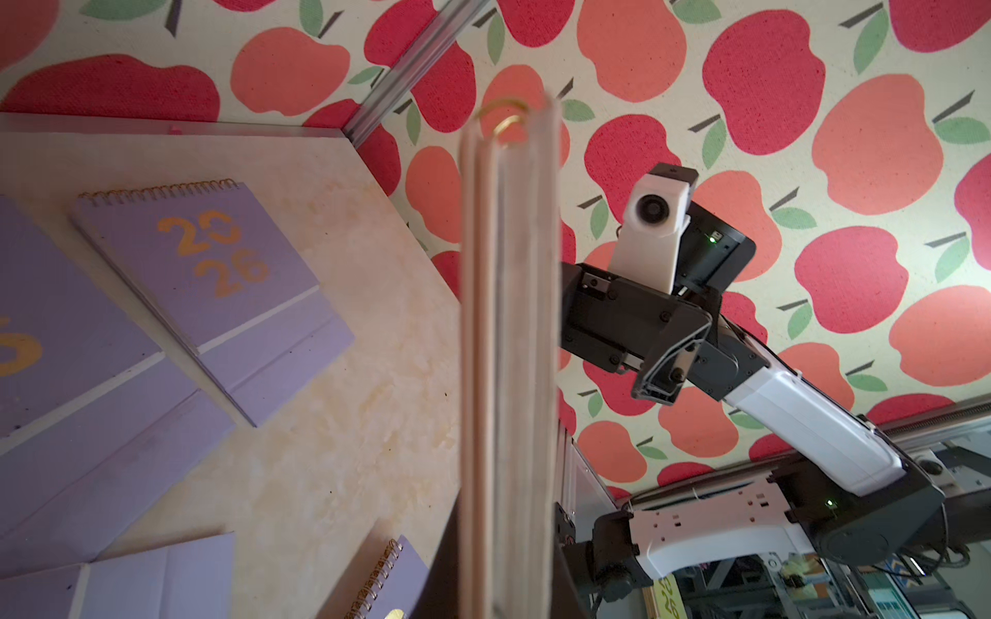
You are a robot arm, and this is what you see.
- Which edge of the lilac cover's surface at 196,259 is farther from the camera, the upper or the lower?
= The upper edge
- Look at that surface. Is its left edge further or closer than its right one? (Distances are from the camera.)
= Closer
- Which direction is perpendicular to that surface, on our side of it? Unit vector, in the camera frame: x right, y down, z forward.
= [0.80, -0.46, -0.39]
